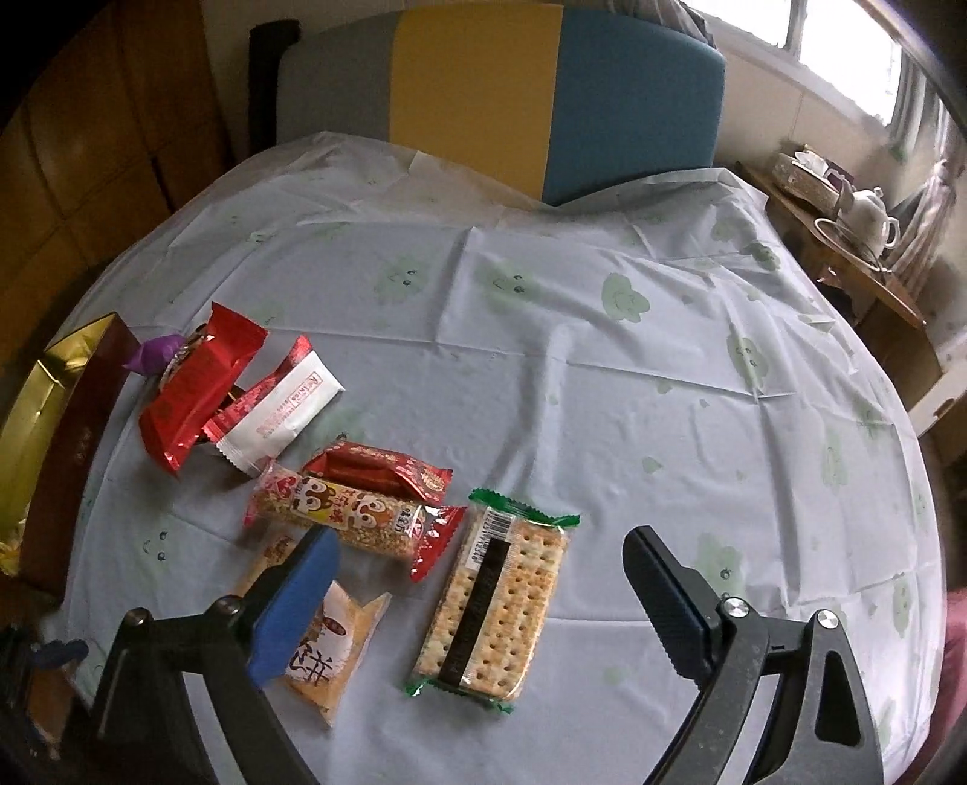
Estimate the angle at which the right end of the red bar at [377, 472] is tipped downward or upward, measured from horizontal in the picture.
15 degrees down
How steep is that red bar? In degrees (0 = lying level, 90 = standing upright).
4 degrees
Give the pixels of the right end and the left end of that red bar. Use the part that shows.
[449, 490] and [305, 451]
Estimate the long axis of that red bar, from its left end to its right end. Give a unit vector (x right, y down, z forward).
x=0.97, y=0.22, z=-0.04
